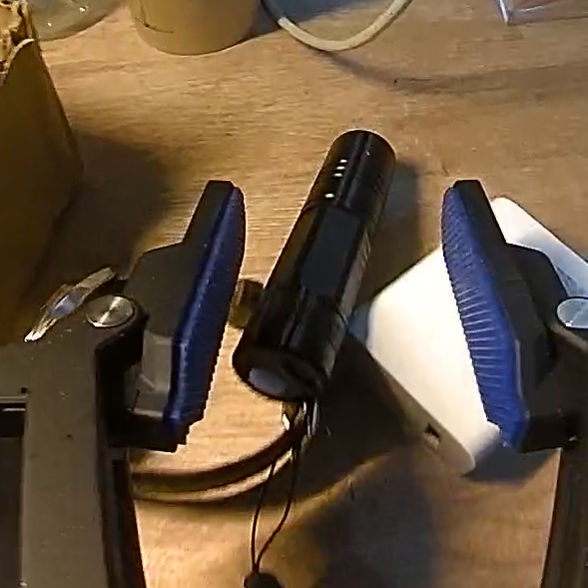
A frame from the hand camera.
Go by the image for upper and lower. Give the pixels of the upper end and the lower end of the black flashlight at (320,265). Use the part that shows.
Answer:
(369,131) and (269,397)
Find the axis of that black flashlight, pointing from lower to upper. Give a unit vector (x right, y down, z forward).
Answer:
(0.28, -0.71, 0.65)
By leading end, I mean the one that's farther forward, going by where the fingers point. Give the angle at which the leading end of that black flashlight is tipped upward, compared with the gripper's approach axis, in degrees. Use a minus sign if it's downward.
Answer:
8
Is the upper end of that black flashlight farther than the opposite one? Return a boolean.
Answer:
true
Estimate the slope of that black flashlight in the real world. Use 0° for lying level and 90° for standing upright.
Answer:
18°
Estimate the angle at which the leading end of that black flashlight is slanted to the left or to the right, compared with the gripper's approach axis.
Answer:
13° right
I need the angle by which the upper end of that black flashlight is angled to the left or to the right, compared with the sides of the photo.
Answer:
21° right
